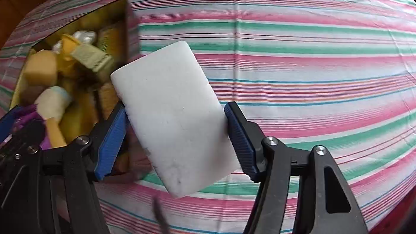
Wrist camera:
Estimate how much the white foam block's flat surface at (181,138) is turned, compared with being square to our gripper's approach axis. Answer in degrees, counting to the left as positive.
-2
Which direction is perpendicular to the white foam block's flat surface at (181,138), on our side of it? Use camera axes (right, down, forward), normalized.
[0.21, 0.03, -0.98]
